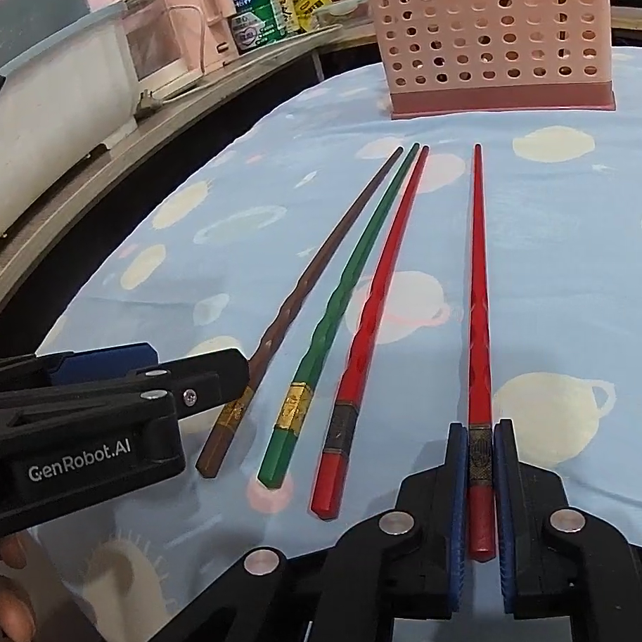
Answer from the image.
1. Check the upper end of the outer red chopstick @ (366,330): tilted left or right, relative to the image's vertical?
Right.
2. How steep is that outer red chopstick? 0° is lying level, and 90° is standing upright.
1°.
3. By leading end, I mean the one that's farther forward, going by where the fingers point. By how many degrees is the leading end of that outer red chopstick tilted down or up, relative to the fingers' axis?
Up by 33°.
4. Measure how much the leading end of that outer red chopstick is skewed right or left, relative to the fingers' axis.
Right by 2°.
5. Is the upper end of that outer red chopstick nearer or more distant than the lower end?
More distant.
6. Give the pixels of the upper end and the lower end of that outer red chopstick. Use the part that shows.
(426,146) and (322,518)
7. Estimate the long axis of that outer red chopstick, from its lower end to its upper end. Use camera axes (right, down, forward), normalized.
x=0.28, y=-0.72, z=0.63
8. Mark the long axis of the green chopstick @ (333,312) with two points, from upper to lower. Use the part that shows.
(418,144) and (266,488)
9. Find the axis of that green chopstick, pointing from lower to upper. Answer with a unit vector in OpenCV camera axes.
x=0.34, y=-0.73, z=0.60
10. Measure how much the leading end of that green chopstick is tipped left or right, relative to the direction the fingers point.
Right by 7°.
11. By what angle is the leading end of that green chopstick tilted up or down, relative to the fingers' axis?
Up by 33°.
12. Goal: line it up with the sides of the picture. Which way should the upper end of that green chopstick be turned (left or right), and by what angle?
Turn it left by 24°.
